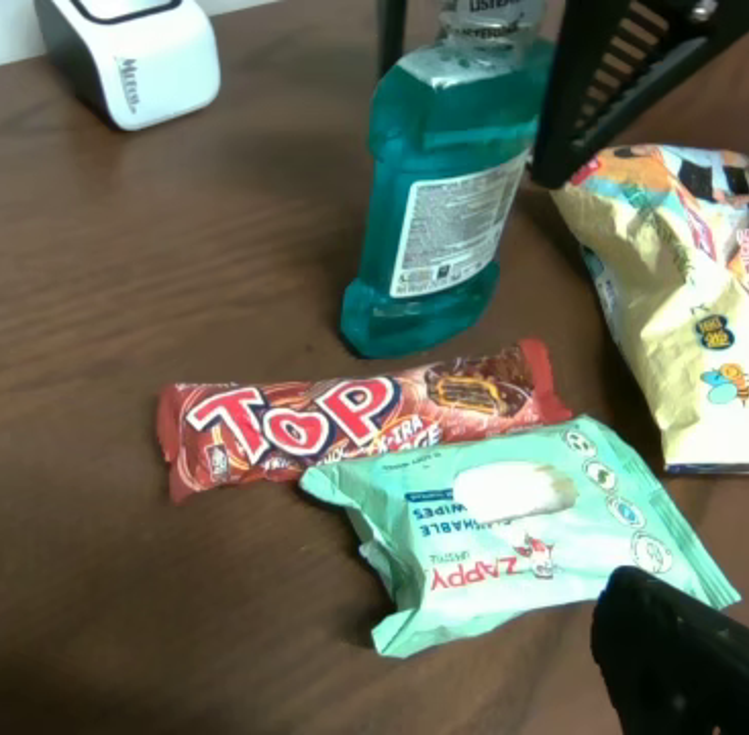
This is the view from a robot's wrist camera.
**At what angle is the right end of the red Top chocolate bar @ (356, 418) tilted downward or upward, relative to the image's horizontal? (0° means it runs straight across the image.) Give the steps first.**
Ends: right (564, 383); left (160, 451)
Result: Upward by 10 degrees.

